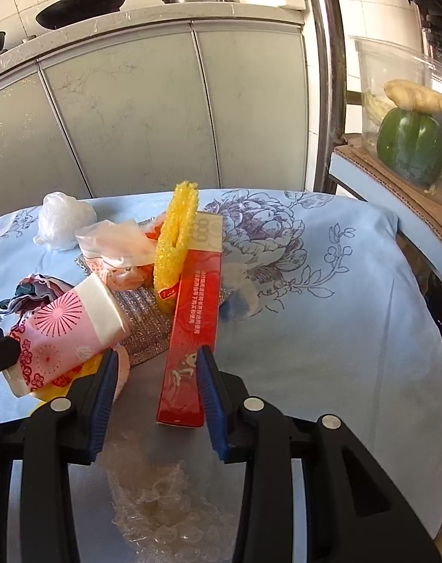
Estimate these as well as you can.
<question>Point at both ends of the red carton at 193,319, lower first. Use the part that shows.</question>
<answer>170,425 and 212,213</answer>
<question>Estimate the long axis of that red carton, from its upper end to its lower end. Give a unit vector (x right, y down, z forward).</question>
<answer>x=-0.12, y=0.86, z=-0.49</answer>
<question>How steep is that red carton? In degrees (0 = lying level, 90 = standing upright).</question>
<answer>9°.</answer>
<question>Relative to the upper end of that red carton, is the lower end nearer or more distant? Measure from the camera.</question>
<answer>Nearer.</answer>
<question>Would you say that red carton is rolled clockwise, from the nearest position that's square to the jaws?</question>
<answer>Yes.</answer>
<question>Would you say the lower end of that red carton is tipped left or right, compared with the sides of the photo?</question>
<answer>Left.</answer>
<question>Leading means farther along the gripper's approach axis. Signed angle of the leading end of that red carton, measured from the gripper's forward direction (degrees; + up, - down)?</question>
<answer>49</answer>
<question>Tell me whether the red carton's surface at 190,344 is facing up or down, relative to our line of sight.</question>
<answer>Up.</answer>
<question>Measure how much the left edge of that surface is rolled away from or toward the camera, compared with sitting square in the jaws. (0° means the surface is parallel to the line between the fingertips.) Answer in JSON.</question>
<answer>{"direction": "away", "degrees": 5}</answer>
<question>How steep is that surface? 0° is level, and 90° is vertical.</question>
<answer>15°.</answer>
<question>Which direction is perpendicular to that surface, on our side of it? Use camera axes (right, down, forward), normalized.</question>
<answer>x=0.14, y=-0.47, z=-0.87</answer>
